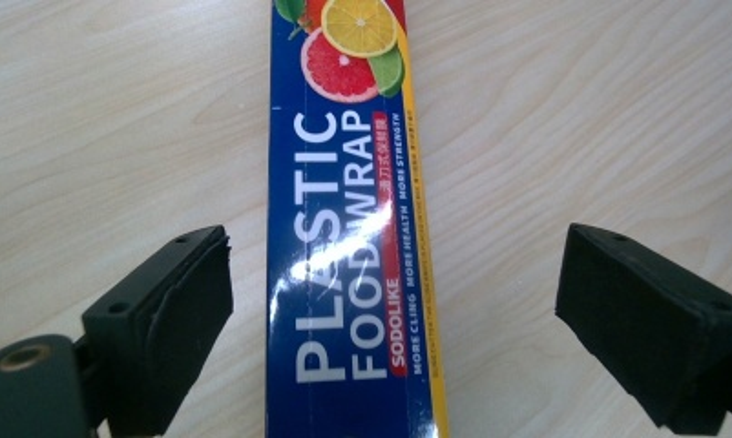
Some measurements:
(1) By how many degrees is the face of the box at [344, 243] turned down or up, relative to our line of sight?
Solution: 13 deg up
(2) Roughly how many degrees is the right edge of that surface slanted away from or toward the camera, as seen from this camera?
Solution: 5 deg away from the camera
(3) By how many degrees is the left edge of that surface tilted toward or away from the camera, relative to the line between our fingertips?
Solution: 6 deg toward the camera
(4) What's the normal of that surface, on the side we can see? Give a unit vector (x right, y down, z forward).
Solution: [0.13, -0.29, -0.95]
